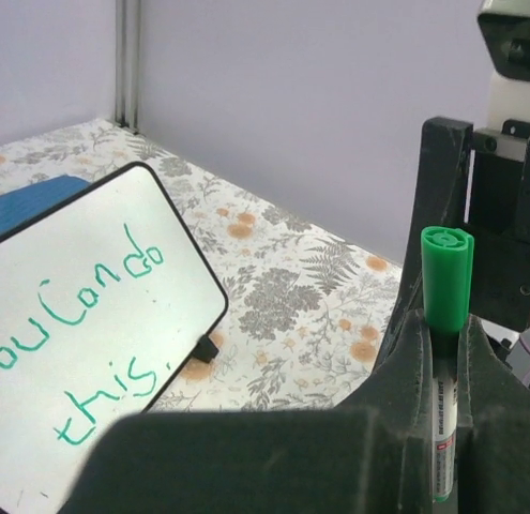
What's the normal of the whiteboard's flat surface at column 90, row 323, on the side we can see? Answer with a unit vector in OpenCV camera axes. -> (0.81, -0.10, -0.57)
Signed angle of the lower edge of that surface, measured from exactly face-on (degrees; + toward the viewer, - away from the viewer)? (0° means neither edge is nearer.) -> 3
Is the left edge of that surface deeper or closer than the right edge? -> closer
